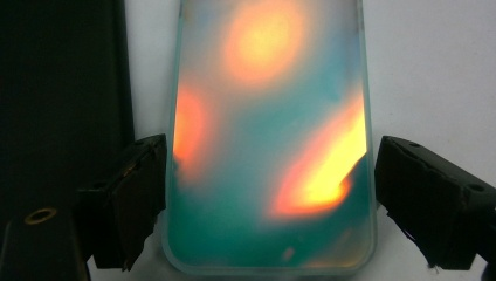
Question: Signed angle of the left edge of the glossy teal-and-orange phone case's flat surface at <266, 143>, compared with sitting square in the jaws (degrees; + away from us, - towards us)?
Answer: 1

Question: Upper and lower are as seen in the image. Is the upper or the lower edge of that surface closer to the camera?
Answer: The lower edge.

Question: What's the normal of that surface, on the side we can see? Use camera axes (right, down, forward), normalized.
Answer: x=-0.02, y=-0.18, z=-0.98

